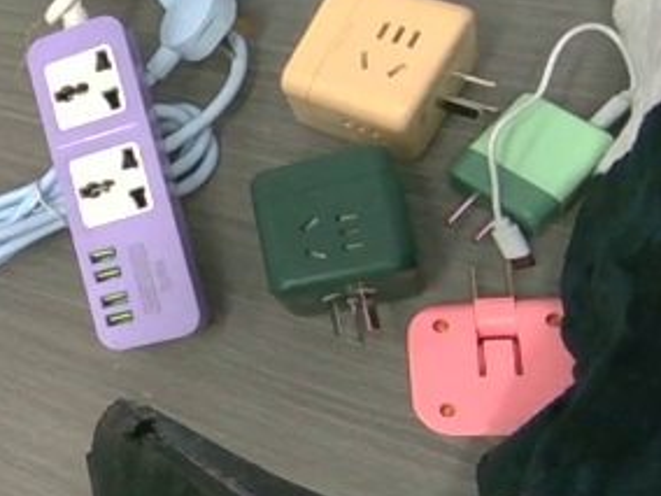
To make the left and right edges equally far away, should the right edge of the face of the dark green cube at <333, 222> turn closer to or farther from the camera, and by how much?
turn it farther from the camera by 7°

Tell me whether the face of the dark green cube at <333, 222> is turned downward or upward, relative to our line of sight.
up

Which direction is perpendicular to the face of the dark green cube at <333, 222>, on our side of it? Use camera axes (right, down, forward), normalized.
(-0.12, -0.24, -0.96)

